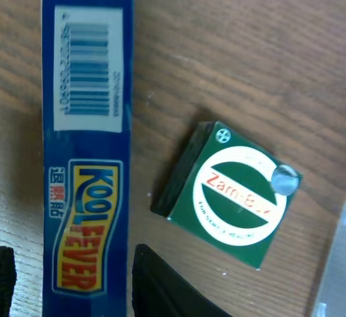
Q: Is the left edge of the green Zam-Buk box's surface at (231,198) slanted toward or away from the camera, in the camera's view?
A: toward
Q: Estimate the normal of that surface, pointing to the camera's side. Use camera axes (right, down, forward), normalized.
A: x=0.42, y=-0.04, z=-0.91
